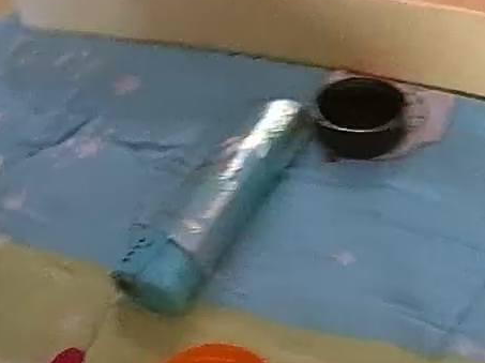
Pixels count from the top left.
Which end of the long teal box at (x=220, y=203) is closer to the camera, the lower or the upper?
lower

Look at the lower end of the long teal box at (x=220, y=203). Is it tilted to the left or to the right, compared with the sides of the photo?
left

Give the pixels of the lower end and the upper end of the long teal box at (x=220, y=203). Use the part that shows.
(x=140, y=308) and (x=302, y=101)

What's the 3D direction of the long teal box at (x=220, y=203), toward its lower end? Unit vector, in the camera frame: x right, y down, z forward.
(-0.48, 0.62, -0.62)

